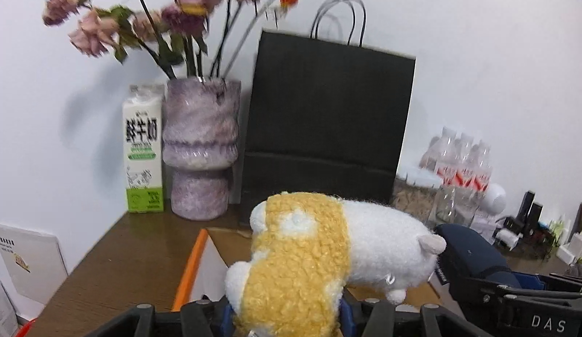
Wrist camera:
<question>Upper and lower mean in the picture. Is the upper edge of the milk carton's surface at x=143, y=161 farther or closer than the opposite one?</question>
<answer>Closer</answer>
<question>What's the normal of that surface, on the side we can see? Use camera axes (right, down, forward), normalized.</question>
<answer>x=0.31, y=0.26, z=-0.91</answer>
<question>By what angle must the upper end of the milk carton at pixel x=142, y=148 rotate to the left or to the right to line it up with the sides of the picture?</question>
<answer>Turn it 3 degrees to the right</answer>
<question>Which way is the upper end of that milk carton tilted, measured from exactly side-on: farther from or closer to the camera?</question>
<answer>Closer to the camera</answer>
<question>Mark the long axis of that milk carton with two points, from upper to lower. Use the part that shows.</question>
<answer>x=142, y=84 and x=148, y=213</answer>
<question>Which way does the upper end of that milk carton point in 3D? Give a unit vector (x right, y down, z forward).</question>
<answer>x=0.08, y=-0.97, z=-0.24</answer>
